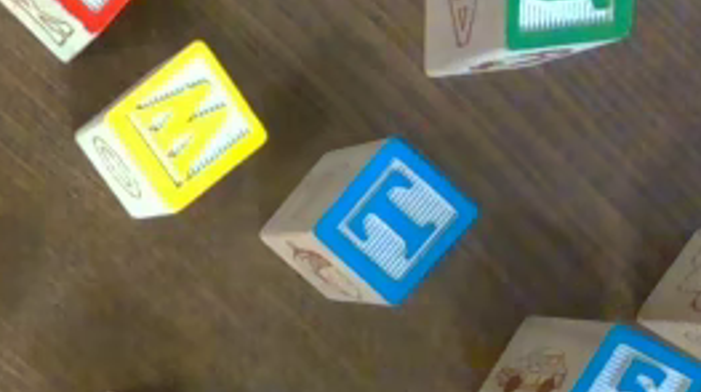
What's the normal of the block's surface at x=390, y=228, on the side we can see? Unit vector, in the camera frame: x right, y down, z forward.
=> [0.48, -0.06, -0.88]
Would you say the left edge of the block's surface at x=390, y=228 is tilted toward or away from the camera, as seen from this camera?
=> Toward.
